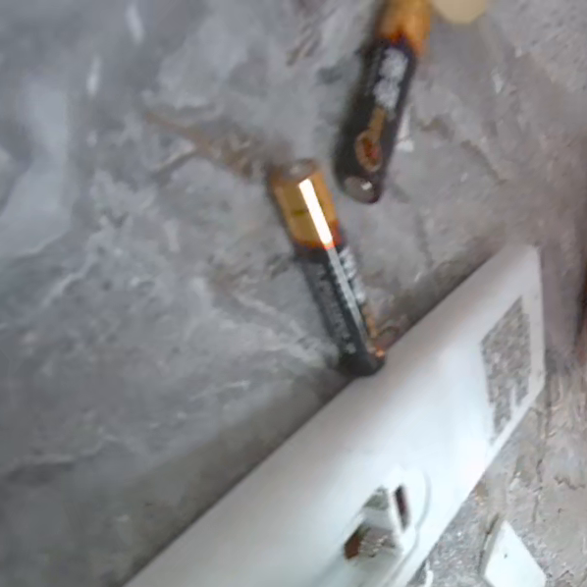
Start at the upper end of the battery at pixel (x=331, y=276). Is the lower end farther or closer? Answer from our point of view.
farther
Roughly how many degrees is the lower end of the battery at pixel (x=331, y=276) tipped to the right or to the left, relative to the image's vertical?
20 degrees to the right
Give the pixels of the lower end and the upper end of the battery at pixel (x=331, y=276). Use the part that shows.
(x=368, y=375) and (x=289, y=163)
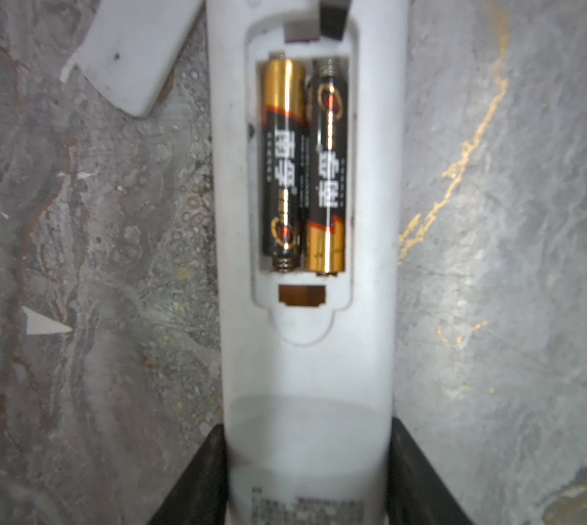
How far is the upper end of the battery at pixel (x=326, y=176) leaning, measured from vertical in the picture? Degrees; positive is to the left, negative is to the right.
-1
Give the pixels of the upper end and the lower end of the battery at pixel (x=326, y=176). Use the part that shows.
(x=329, y=58) and (x=325, y=274)
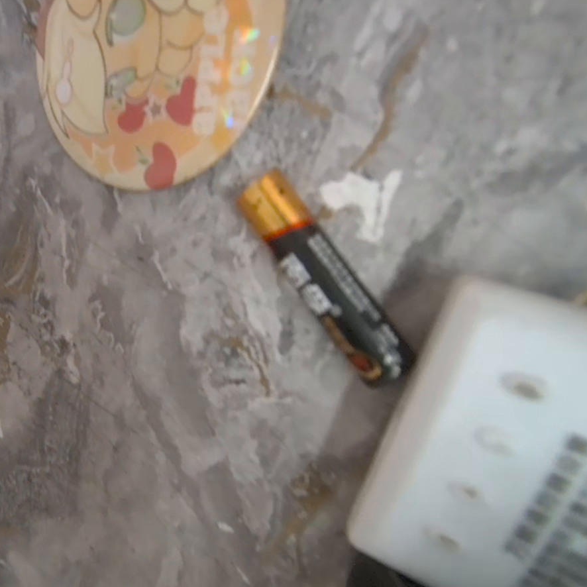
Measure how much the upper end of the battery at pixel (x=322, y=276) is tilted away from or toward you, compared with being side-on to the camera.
3 degrees toward me
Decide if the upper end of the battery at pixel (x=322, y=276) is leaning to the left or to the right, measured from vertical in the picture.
to the left
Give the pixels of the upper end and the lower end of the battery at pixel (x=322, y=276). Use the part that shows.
(x=254, y=181) and (x=396, y=380)
